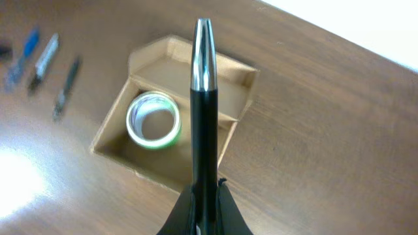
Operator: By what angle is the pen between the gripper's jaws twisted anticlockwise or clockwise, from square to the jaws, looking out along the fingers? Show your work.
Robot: Ends: upper (203,18); lower (206,234)
Axis, lower to upper (right, down, forward): (-0.01, -0.96, -0.27)
Fingers: (0.00, -0.42, 0.91)
Result: anticlockwise by 1°
